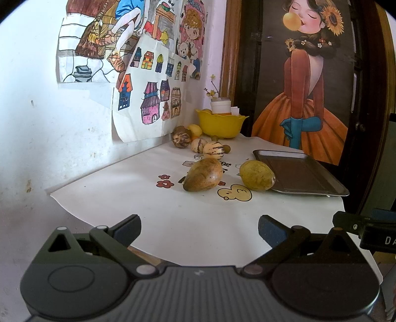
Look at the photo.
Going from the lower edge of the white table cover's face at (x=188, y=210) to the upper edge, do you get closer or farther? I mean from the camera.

Farther.

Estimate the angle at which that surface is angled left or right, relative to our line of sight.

8 degrees right.

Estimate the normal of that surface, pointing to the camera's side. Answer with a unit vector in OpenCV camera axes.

(0.11, -0.94, -0.33)

